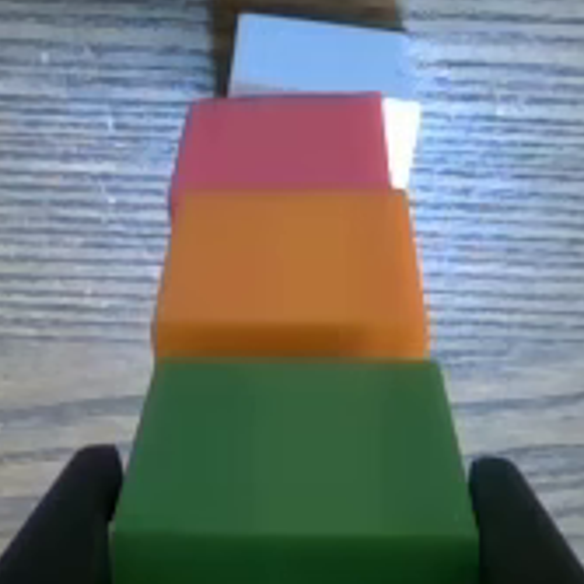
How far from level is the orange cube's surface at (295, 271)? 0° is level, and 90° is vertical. 85 deg.
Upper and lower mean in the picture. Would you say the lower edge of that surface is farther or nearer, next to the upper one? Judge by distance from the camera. Nearer.
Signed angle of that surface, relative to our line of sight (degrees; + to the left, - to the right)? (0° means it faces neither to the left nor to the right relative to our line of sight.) 5
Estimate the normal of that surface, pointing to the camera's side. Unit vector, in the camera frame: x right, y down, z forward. (-0.05, -0.79, -0.61)
